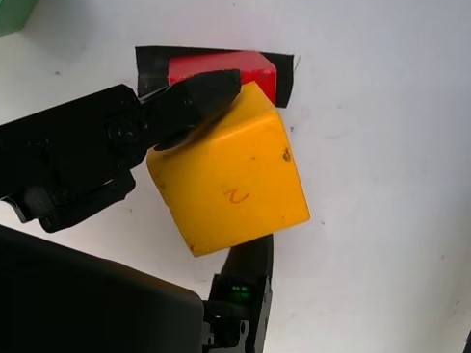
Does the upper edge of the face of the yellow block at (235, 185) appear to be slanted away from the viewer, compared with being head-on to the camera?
No.
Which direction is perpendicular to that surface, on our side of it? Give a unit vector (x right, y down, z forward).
(0.10, 0.47, -0.88)
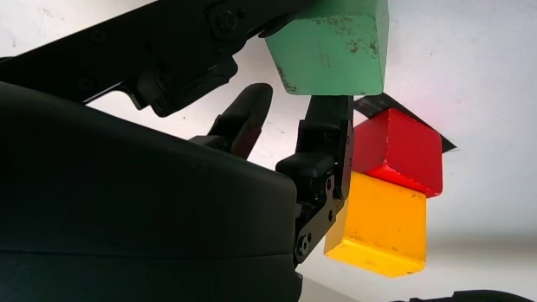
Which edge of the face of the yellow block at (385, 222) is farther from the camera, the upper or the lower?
Upper.
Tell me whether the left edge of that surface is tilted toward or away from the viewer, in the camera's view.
Toward.
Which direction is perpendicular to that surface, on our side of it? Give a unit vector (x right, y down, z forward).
(0.13, -0.43, -0.89)
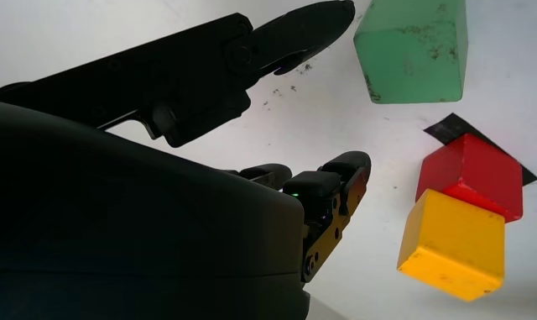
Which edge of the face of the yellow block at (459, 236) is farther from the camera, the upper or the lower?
Upper.
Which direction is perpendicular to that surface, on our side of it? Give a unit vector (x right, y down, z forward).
(-0.01, -0.55, -0.83)
